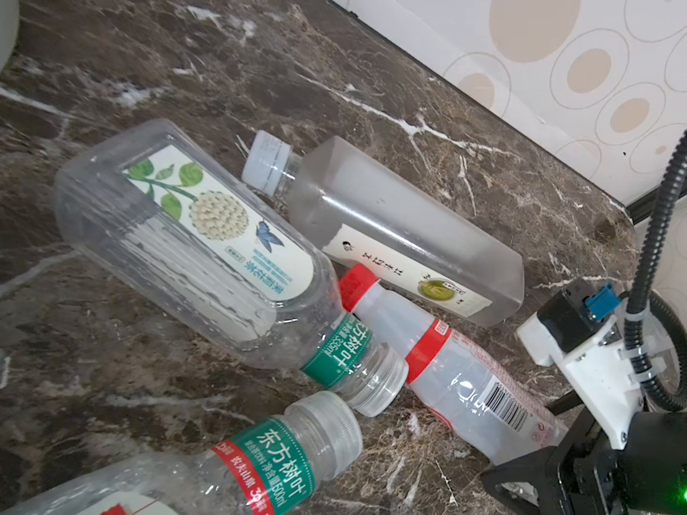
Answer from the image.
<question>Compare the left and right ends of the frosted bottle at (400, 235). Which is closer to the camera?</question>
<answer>The left end.</answer>
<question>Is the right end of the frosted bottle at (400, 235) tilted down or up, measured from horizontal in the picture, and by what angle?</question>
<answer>Down by 30 deg.</answer>
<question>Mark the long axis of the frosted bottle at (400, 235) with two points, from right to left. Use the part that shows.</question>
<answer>(519, 305) and (251, 148)</answer>
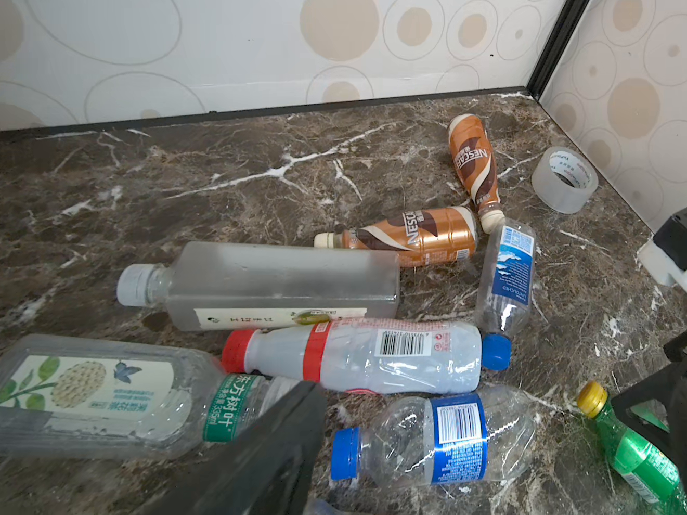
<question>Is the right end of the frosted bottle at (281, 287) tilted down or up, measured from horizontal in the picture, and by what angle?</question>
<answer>0 deg.</answer>
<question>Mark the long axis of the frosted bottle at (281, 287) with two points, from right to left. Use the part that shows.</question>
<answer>(399, 286) and (117, 287)</answer>
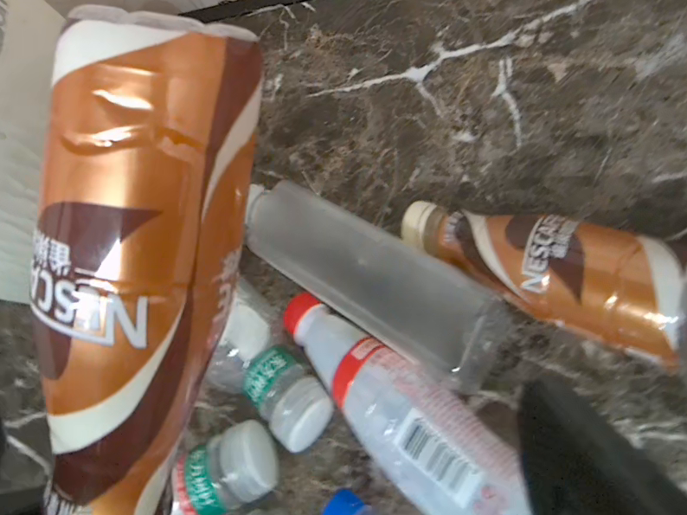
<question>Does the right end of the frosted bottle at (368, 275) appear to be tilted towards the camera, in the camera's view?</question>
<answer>Yes.</answer>
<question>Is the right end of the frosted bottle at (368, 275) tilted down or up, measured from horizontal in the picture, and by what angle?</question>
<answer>Down by 33 deg.</answer>
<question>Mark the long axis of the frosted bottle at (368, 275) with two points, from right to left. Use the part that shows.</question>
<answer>(505, 363) and (250, 199)</answer>
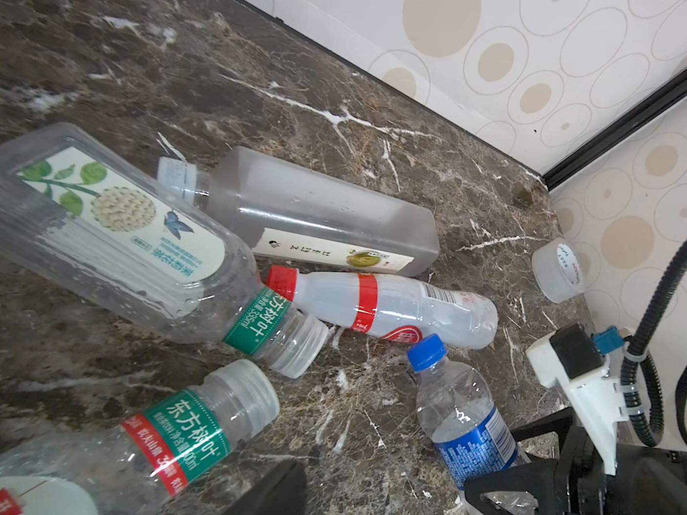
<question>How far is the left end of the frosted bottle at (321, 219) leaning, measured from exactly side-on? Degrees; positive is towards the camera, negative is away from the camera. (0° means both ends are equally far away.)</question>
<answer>19</answer>
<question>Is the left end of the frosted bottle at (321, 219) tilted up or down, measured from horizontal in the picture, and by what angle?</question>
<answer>Up by 15 deg.</answer>
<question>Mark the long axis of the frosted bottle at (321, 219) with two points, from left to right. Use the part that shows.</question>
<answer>(157, 174) and (439, 251)</answer>
